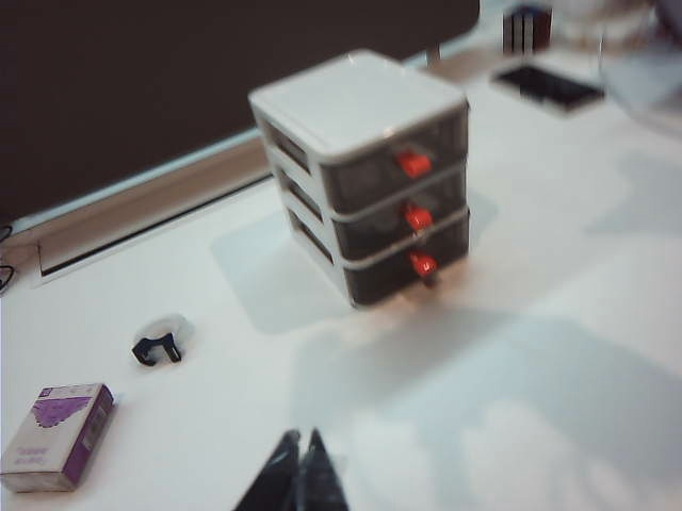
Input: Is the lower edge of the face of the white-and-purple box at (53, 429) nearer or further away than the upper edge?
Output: Nearer.
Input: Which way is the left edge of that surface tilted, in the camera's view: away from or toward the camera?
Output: Away from the camera.
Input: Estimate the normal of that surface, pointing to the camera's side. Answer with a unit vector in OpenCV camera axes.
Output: [-0.16, -0.77, -0.62]
